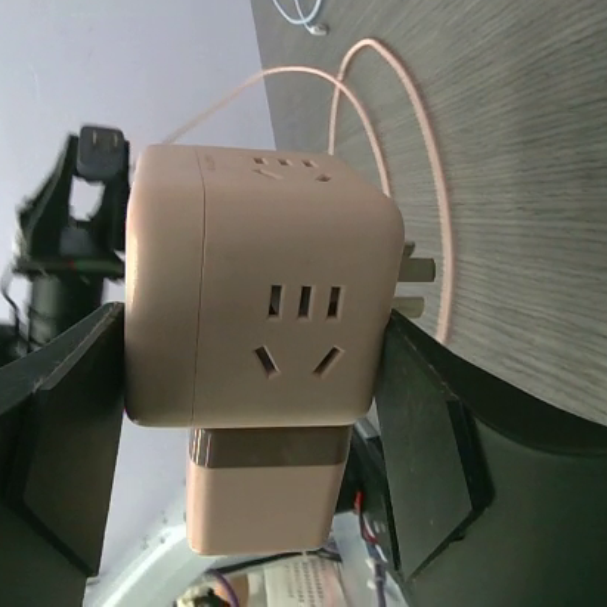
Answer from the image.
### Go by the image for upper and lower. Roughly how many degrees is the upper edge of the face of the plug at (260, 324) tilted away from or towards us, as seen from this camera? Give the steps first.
Normal (right, down, forward): x=0.21, y=0.42, z=-0.88
Result: Towards us by 27°.

